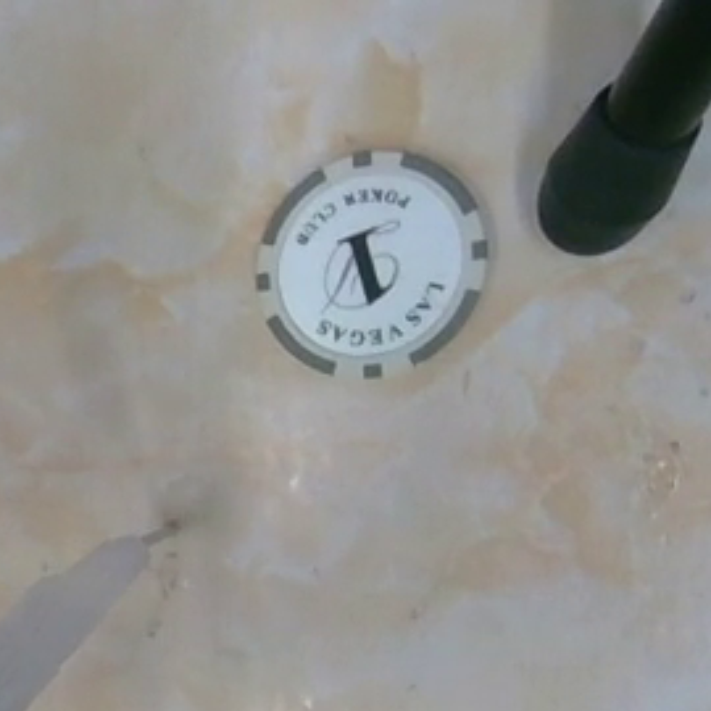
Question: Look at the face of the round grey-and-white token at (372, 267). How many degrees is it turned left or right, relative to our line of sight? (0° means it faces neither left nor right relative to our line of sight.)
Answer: 5 degrees left.

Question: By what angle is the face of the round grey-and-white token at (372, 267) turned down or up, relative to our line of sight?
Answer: 5 degrees up.

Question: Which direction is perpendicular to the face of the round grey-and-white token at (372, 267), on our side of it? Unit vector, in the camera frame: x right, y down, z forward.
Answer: x=-0.10, y=-0.02, z=-0.99

